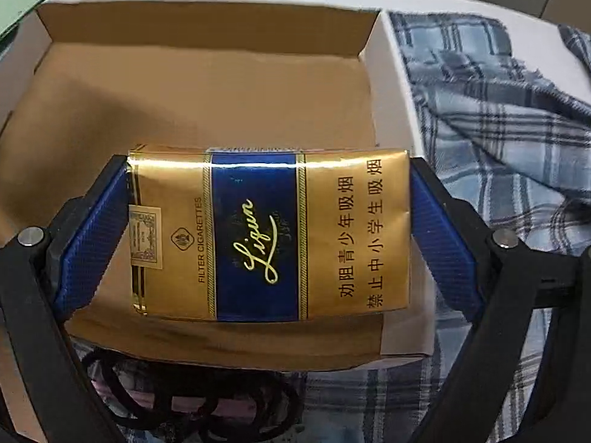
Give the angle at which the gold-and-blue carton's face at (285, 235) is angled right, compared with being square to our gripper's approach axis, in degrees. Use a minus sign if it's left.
-3
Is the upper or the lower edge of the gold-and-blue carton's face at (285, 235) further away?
lower
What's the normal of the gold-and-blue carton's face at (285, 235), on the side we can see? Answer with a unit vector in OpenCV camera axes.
[0.04, 0.16, -0.99]
